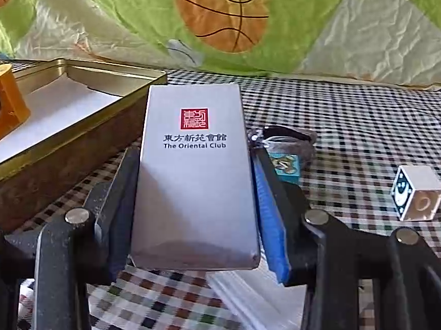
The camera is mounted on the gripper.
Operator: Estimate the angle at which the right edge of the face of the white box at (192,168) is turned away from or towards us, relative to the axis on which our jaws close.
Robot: 3 deg towards
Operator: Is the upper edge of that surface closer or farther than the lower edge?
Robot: farther
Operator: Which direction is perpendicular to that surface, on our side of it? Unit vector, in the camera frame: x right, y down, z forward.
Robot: [0.02, -0.51, -0.86]
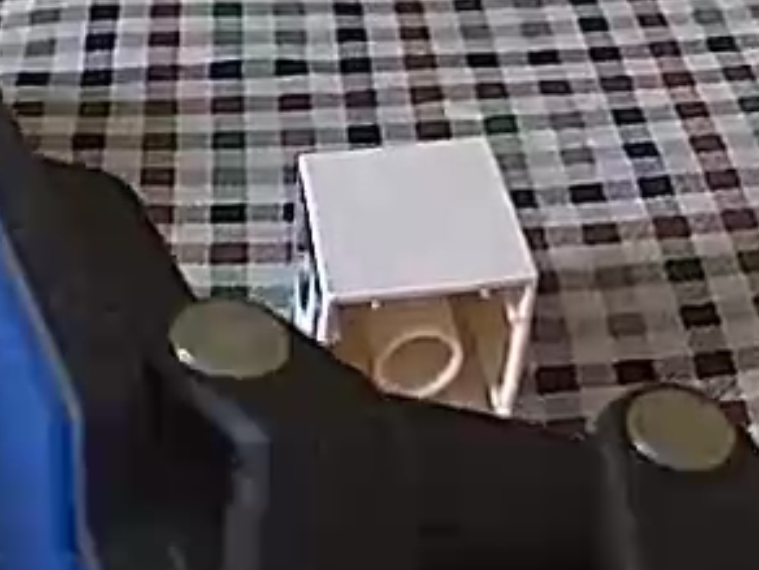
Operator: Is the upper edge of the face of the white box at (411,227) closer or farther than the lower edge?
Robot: farther
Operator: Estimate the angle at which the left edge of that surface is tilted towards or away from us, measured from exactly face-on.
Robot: 7 deg towards
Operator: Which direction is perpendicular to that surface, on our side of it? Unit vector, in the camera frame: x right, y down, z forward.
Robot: [0.07, -0.78, -0.62]
